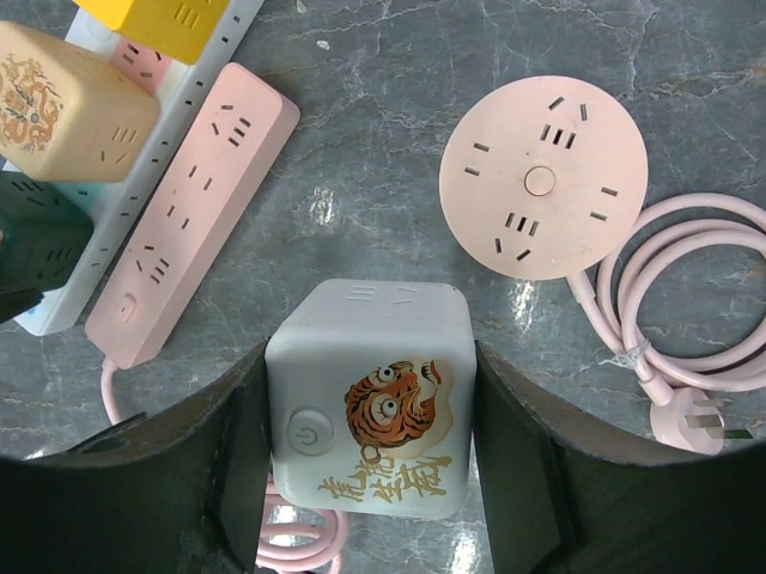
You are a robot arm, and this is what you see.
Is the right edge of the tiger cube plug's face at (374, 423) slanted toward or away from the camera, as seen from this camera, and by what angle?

6° toward

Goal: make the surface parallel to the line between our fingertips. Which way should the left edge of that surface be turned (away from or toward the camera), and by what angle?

Turn it 5° toward the camera

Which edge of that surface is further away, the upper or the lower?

Lower

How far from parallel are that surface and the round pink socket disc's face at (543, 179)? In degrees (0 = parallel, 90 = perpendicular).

7°

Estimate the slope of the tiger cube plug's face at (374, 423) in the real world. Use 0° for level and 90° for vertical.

8°

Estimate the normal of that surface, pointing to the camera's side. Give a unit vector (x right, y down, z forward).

x=-0.07, y=0.21, z=-0.98

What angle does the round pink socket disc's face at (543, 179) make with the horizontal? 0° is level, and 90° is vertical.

0°

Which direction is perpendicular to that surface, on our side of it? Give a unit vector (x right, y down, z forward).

x=-0.20, y=0.17, z=-0.97

